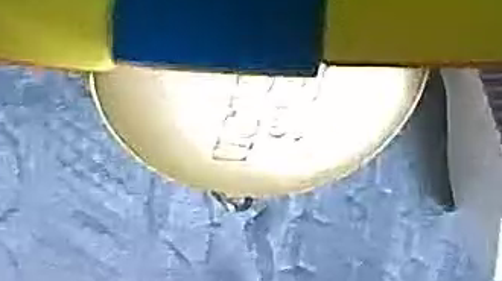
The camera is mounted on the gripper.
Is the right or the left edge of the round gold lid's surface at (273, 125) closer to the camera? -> Left.
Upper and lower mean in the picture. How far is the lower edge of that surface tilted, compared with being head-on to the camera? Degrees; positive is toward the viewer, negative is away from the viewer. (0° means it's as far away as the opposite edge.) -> -41
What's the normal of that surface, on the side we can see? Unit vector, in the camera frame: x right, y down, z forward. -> [0.12, 0.66, -0.74]
